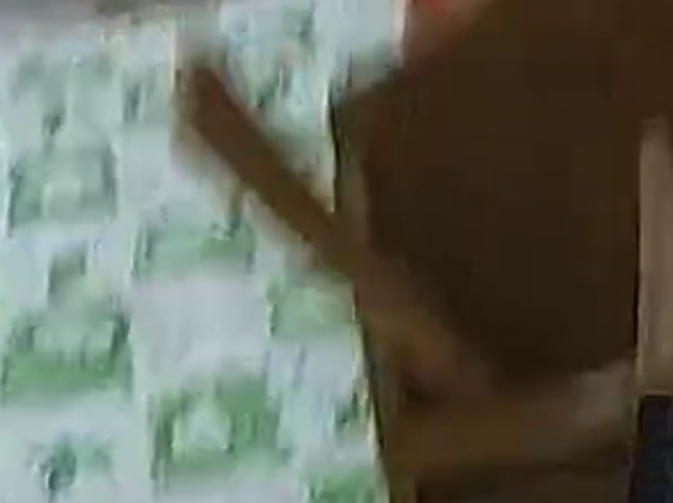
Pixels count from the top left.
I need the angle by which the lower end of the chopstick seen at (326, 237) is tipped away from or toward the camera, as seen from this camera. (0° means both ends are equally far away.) 48 degrees away
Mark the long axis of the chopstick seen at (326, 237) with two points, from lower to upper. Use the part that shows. (485, 395) and (173, 75)
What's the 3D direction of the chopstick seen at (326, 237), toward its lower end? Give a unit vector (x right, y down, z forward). (0.48, 0.49, 0.73)
